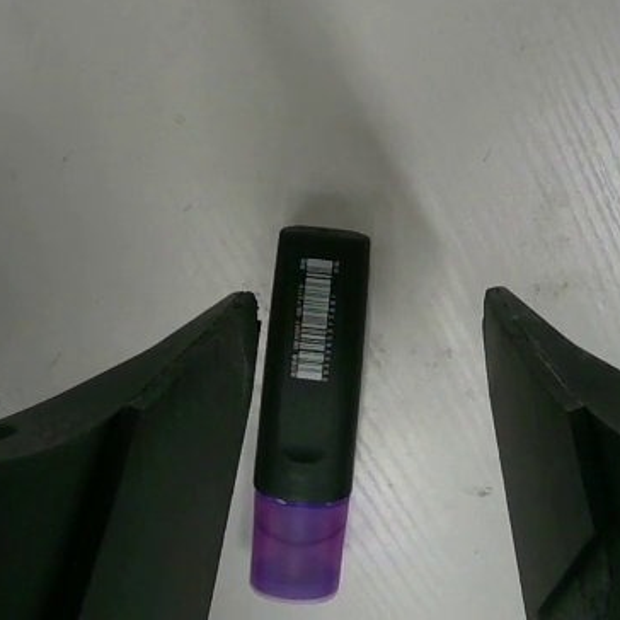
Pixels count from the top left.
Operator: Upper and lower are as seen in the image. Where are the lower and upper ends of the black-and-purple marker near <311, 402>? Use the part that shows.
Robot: <288, 601> and <332, 229>
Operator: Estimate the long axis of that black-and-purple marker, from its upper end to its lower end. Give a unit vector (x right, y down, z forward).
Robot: (-0.10, 0.95, 0.28)
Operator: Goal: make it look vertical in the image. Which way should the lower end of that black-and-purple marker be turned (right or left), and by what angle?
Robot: turn it right by 7 degrees
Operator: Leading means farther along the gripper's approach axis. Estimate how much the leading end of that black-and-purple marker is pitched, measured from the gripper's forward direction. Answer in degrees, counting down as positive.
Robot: -48
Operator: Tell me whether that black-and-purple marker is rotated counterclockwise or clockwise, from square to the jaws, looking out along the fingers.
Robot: clockwise
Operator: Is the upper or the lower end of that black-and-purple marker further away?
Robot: lower
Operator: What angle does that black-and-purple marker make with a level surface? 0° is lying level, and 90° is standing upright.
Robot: 4 degrees
